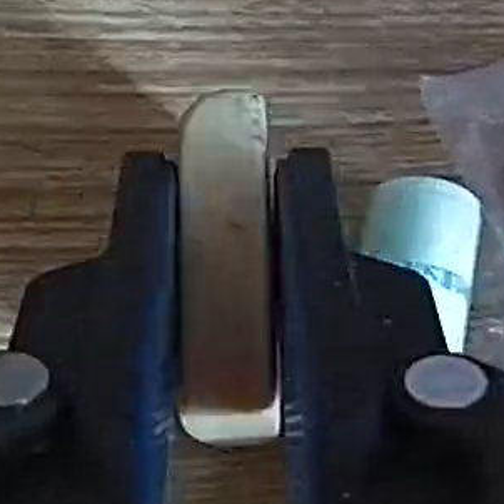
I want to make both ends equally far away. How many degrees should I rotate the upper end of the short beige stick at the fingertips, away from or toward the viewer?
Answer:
Turn it toward the viewer by 32°.
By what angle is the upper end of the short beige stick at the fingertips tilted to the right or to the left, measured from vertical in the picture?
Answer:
Left by 1°.
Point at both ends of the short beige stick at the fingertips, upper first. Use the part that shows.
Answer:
(221,91) and (230,446)
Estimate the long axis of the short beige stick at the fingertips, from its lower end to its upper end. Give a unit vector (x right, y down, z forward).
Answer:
(-0.04, -0.85, 0.52)
